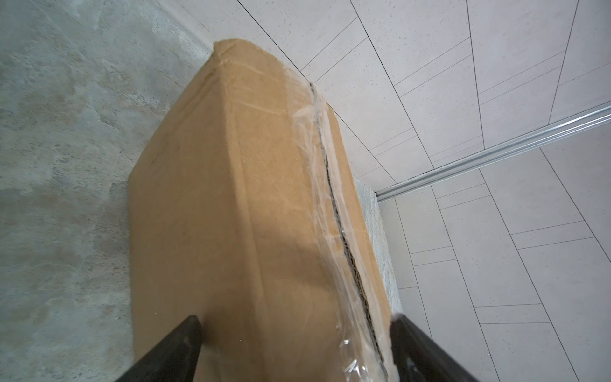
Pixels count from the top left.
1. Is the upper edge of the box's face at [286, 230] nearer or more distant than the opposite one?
More distant
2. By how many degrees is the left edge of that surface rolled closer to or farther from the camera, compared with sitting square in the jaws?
Closer by 36°
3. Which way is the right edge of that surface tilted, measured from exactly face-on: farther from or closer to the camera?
Farther
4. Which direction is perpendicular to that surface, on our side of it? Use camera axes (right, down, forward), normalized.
[0.63, -0.36, -0.69]
